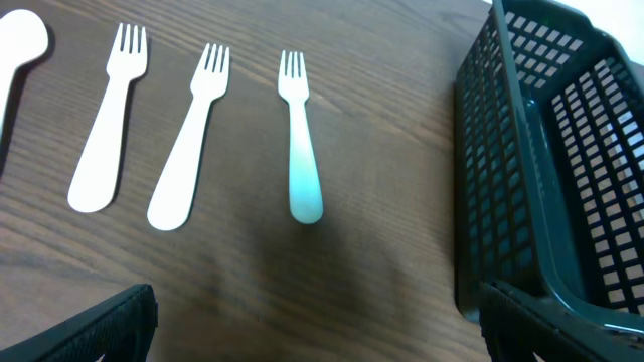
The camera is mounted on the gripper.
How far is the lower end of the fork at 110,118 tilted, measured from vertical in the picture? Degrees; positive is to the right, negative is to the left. -14
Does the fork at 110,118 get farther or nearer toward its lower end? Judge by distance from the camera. nearer
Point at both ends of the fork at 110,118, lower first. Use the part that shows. 87,212 and 135,23
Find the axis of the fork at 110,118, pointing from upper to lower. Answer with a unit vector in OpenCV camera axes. [0.14, 0.85, -0.51]
